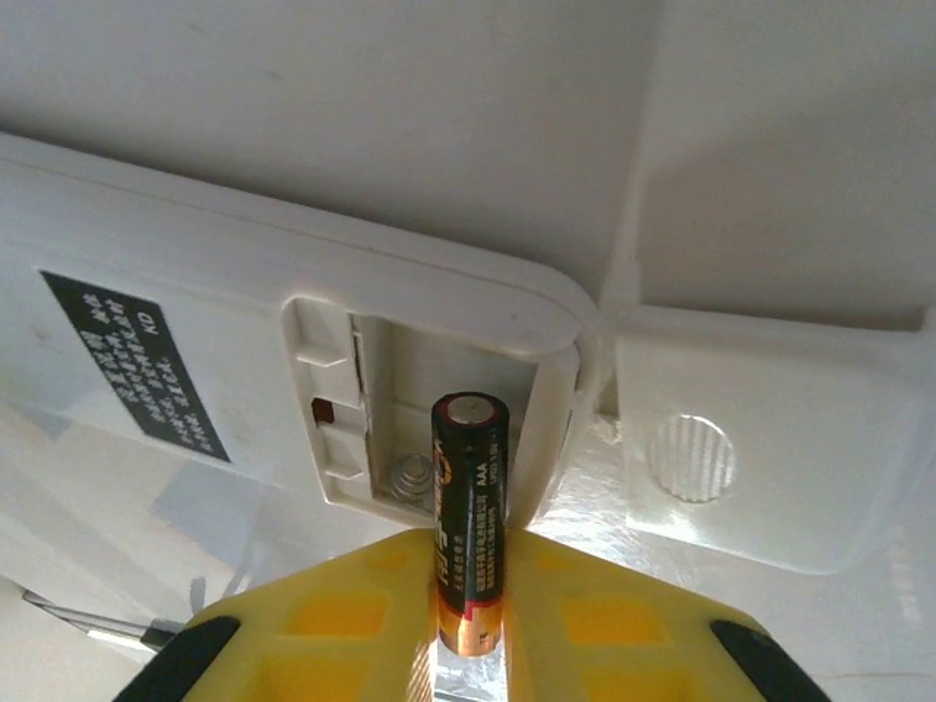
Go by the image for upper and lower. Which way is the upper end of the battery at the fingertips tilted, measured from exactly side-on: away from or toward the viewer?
Toward the viewer
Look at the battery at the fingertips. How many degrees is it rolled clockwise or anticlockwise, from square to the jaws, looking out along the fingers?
Anticlockwise by 1 degree
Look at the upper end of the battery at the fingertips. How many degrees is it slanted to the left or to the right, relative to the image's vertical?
To the left by 1 degree
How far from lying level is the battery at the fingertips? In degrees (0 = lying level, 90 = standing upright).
25 degrees
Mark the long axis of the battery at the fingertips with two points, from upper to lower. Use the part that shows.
(469,392) and (472,655)
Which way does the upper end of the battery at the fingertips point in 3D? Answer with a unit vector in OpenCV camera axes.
[-0.01, -0.93, -0.36]
